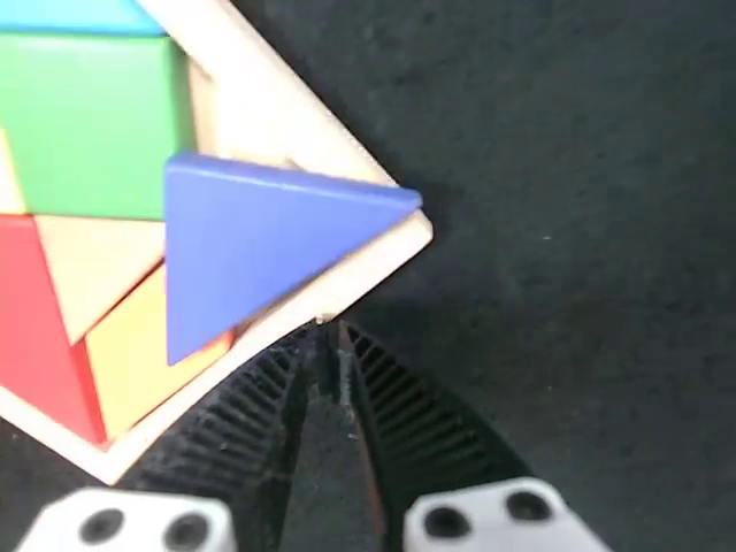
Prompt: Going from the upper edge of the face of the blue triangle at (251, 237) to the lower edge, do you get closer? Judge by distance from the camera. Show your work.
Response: Normal (right, down, forward): x=-0.03, y=0.52, z=-0.85
Result: nope

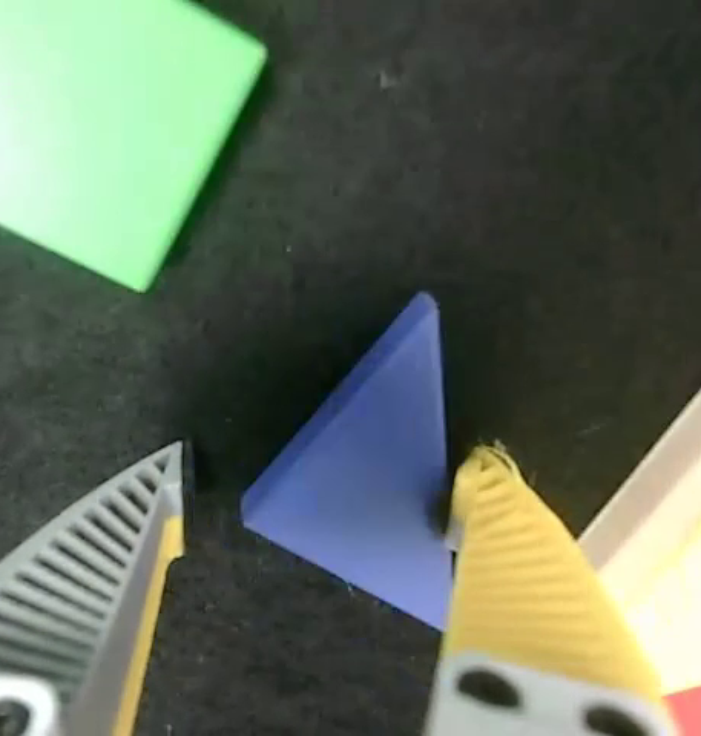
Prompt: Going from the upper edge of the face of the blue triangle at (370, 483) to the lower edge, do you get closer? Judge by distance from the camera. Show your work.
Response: Normal (right, down, forward): x=0.20, y=0.44, z=-0.87
Result: nope

